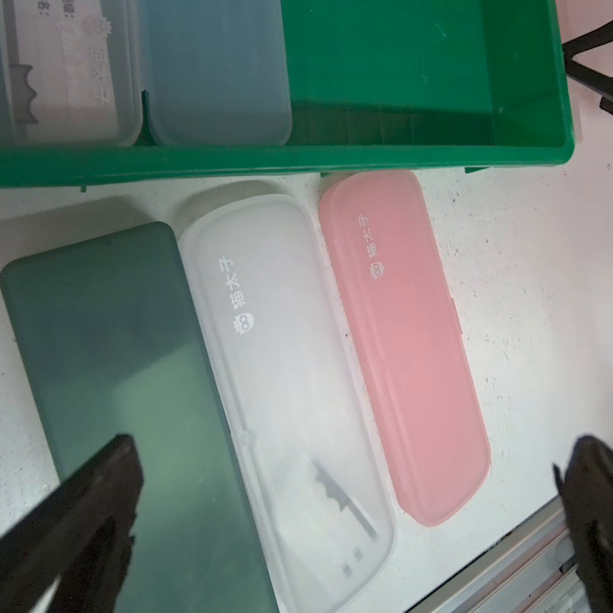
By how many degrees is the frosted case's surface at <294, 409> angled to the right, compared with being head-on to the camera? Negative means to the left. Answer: 26
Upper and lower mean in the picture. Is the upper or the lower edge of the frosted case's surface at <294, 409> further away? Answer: Lower.
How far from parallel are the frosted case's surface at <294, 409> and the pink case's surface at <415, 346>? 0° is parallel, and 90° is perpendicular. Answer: 2 degrees.
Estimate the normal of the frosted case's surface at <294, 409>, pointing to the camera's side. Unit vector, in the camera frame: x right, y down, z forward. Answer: (0.45, 0.07, -0.89)
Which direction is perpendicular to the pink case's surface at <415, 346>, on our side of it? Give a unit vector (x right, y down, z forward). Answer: (0.41, 0.08, -0.91)
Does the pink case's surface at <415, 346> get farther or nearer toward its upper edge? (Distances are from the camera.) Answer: Nearer.
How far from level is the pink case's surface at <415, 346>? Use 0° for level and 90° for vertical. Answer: 2 degrees.
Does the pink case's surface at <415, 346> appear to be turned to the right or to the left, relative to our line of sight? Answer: Right.
